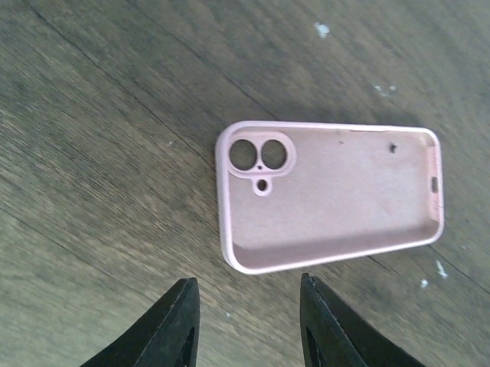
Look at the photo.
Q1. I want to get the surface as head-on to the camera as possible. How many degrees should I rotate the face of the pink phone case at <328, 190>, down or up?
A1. turn it 2° down

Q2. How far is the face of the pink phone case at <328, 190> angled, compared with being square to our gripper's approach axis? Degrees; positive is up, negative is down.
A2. 27

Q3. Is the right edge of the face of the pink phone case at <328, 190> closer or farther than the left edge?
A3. farther

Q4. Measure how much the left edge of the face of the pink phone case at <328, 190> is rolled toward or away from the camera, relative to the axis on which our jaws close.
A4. 21° toward

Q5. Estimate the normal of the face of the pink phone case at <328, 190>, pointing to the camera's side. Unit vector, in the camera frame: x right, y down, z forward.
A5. x=0.35, y=-0.05, z=-0.94

